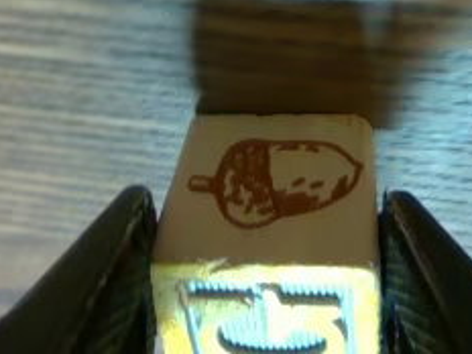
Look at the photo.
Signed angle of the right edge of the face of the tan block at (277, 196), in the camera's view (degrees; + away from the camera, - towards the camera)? -4
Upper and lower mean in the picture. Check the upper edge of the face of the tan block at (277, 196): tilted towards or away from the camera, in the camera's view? away
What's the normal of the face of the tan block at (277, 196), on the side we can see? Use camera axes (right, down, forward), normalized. x=-0.08, y=-0.76, z=-0.65
